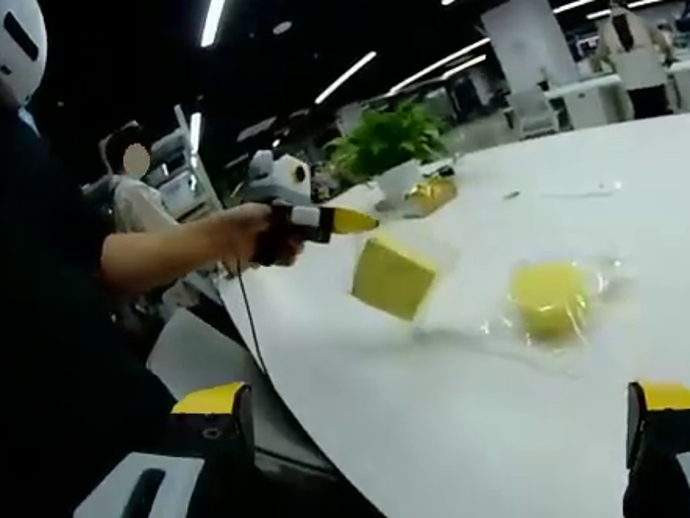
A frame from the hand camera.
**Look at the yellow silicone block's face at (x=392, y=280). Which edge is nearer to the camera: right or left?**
The right edge

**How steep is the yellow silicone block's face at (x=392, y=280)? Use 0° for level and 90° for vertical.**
67°

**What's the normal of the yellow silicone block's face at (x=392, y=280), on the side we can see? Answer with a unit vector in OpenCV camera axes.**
(-0.42, 0.06, -0.91)

